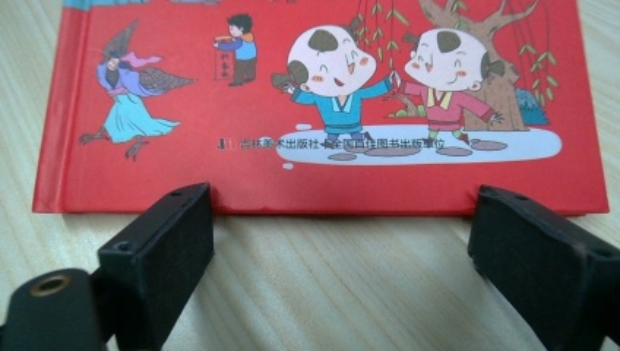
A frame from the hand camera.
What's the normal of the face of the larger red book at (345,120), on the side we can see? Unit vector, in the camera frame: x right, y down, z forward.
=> (-0.03, -0.24, -0.97)
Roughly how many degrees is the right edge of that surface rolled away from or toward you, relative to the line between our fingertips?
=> 2° toward.
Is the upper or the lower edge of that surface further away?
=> Upper.
